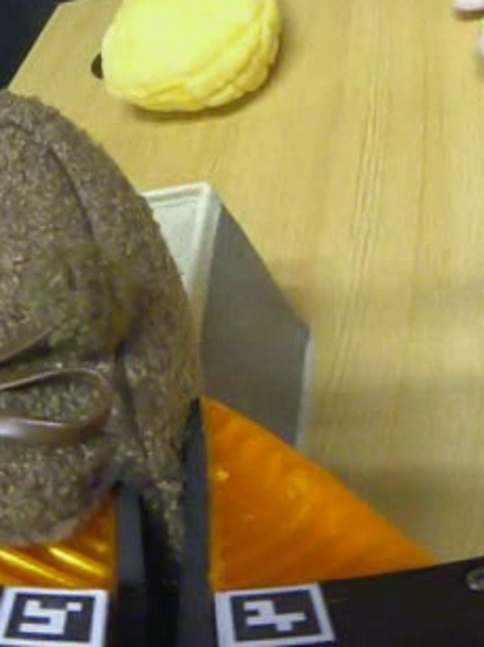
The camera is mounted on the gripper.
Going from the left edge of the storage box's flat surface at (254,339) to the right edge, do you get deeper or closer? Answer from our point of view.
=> Deeper
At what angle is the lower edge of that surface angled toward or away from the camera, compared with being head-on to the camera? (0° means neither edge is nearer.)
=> Toward by 2 degrees
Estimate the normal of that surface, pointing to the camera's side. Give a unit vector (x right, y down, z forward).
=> x=0.95, y=-0.02, z=-0.32
